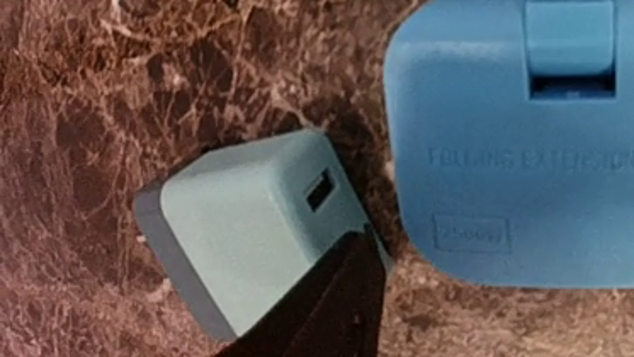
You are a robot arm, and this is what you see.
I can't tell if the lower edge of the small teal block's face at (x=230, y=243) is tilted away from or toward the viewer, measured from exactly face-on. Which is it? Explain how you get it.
Normal (right, down, forward): (-0.38, 0.44, -0.81)
Result: away

